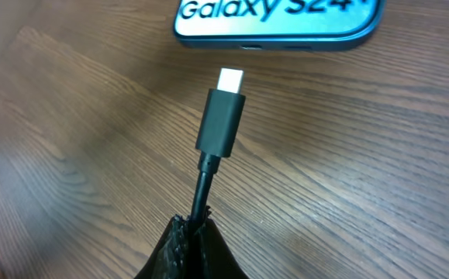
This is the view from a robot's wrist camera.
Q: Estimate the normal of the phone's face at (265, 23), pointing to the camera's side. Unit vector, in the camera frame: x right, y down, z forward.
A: x=-0.36, y=-0.19, z=-0.91
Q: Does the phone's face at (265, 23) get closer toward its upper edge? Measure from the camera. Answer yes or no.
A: no
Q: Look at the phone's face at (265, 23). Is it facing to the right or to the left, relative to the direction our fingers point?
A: to the left
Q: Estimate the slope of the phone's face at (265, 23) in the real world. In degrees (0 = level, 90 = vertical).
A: 9°
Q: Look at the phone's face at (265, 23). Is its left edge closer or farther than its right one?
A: farther
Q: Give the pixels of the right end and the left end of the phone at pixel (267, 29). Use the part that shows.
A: (377, 31) and (173, 27)
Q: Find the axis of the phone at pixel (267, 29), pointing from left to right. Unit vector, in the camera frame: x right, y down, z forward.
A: x=0.89, y=0.23, z=-0.40
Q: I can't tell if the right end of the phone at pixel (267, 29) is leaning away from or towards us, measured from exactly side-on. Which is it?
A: towards us
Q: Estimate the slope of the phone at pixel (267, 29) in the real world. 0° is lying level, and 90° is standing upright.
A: 1°
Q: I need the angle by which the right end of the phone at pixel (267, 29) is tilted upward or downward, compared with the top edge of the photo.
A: 1° downward
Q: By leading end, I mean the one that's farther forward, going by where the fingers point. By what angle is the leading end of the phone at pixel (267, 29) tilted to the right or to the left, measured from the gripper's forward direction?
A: 58° to the left
